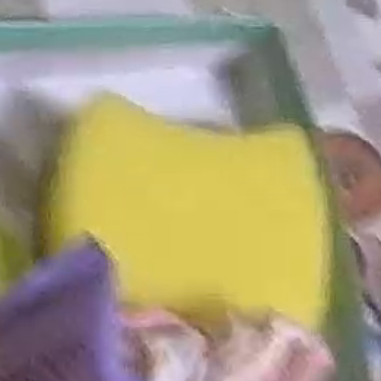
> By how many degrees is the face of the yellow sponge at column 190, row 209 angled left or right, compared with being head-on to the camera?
27° right
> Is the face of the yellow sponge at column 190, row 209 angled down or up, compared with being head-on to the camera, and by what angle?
23° up
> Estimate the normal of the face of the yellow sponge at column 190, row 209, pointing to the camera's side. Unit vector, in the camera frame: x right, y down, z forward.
x=0.42, y=-0.37, z=-0.83
